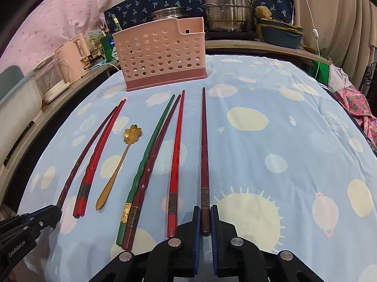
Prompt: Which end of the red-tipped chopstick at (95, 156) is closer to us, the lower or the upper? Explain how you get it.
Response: Ends: lower (77, 218); upper (124, 99)
Axis, upper to lower (right, down, forward): [0.03, 0.67, -0.74]
Result: Lower

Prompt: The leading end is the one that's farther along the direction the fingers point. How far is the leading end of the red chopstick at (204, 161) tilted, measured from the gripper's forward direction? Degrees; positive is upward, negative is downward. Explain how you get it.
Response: Ends: upper (203, 87); lower (205, 235)
Axis, lower to upper (right, down, forward): [0.06, -0.68, 0.73]
Fingers: [0.11, -0.06, 0.99]
Result: 39

